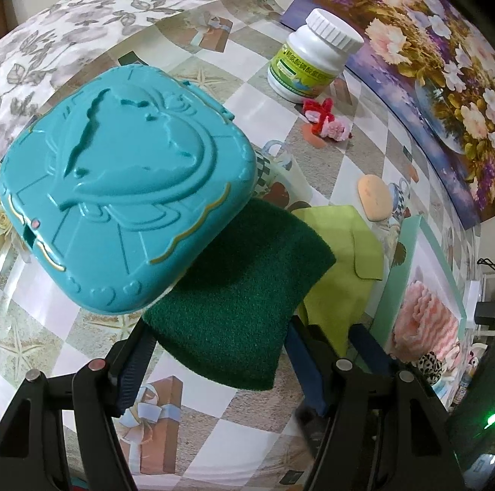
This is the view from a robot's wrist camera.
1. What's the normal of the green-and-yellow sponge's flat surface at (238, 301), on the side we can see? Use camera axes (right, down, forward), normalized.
(0.17, -0.26, -0.95)
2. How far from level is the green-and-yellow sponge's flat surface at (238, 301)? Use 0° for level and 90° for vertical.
13 degrees
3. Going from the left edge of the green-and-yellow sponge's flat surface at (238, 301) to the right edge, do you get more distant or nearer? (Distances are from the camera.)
More distant
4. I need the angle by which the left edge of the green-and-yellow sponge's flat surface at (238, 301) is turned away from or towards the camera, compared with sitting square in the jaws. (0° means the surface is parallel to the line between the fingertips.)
Towards by 2 degrees
